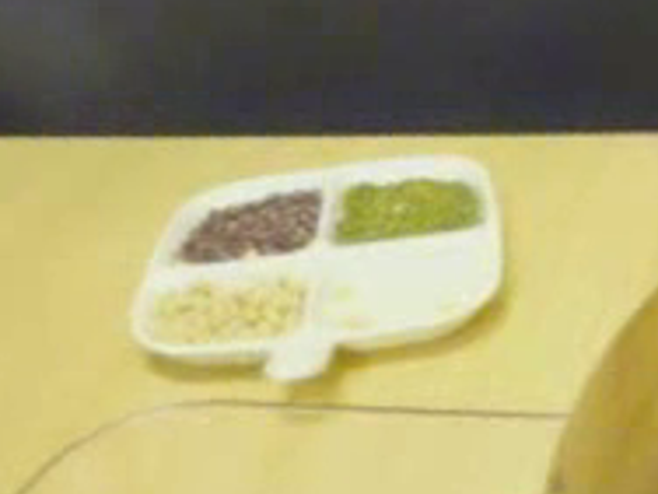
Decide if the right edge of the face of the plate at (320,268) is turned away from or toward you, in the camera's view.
toward me

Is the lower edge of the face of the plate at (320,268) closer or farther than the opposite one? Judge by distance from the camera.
closer

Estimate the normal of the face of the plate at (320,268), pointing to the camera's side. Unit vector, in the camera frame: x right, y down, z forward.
x=-0.20, y=-0.86, z=-0.47

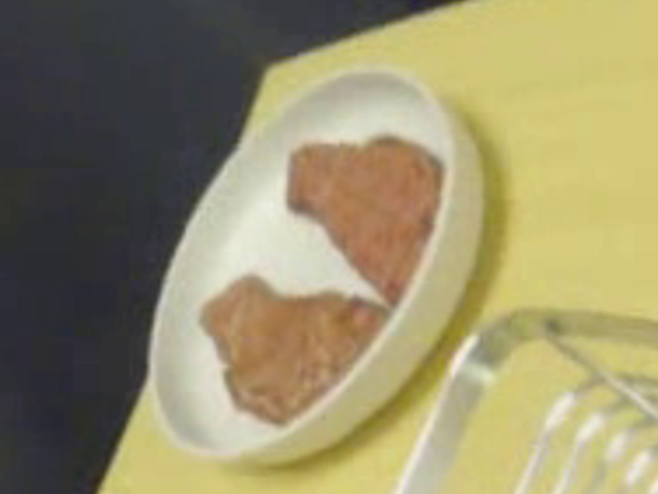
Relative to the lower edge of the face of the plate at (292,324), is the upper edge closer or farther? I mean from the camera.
farther

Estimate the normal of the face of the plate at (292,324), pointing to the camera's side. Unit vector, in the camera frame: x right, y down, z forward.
x=-0.76, y=-0.44, z=-0.47

